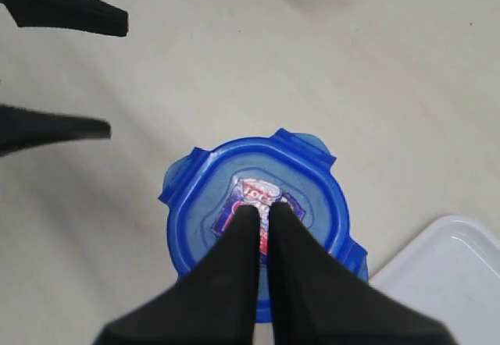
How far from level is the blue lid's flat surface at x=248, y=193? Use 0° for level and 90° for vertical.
1°.
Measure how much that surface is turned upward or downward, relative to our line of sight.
13° up.
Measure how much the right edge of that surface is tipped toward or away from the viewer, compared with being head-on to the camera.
4° toward.
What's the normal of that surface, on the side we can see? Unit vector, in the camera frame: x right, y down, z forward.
[-0.07, -0.28, -0.96]
